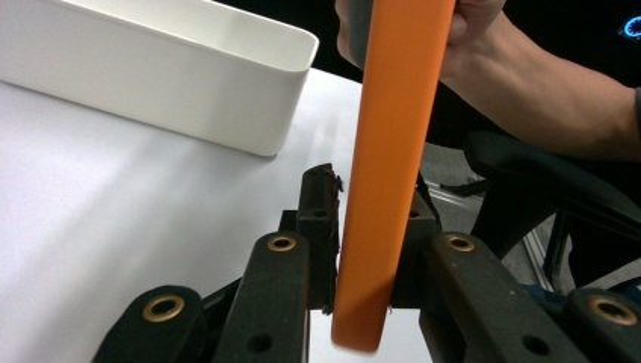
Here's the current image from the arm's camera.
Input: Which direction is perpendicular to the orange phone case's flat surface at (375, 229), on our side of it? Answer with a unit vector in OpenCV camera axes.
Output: (-0.11, 0.33, -0.94)
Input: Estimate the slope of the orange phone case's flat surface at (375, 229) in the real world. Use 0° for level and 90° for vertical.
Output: 70°
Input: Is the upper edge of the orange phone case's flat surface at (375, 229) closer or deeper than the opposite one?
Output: closer
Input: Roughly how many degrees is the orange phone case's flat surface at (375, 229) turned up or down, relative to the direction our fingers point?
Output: down by 2°
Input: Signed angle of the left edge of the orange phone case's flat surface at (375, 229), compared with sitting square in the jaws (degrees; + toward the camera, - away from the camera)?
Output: -7
